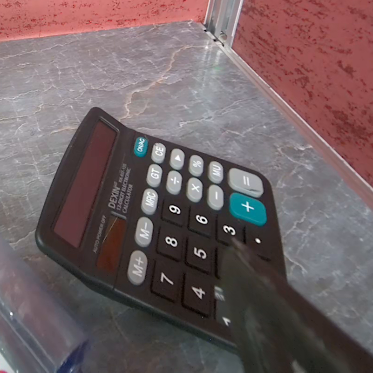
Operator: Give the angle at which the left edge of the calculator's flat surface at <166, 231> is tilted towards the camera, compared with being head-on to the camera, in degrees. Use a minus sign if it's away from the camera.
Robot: 18
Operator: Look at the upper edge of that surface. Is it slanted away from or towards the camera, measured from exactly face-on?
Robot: Away.
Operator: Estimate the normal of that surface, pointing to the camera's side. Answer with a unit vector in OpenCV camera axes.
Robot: [0.30, -0.58, -0.76]
